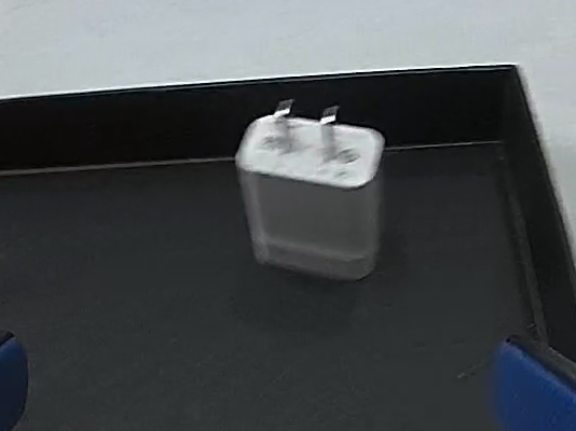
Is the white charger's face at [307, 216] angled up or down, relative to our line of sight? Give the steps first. Normal (right, down, forward): (-0.28, 0.75, -0.60)
Result: Down.
